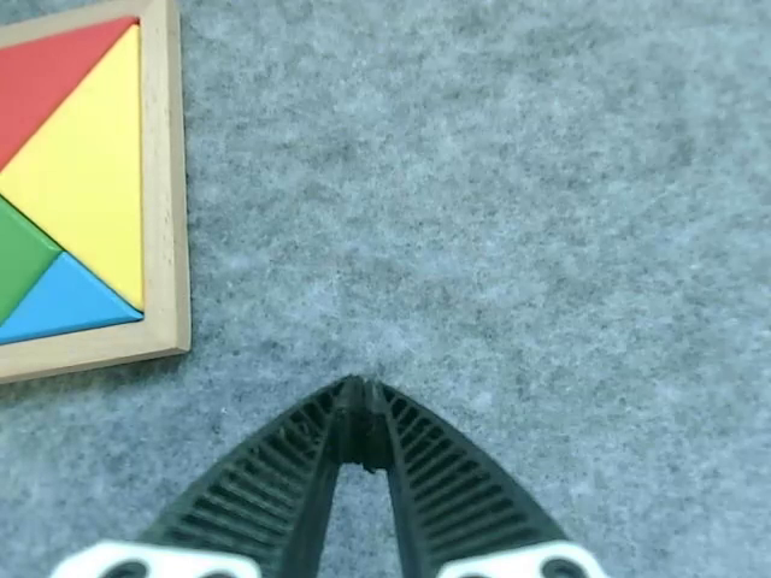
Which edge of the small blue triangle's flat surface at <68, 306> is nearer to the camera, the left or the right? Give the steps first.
Normal (right, down, forward): [-0.16, -0.21, -0.96]
Result: Right
